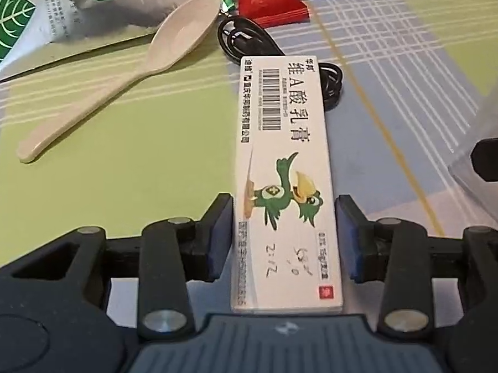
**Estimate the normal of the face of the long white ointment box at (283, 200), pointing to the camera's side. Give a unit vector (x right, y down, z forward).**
x=-0.10, y=-0.41, z=-0.91

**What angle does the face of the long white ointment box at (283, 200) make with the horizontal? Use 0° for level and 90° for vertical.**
6°.

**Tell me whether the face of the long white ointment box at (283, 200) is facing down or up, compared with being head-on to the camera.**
Up.

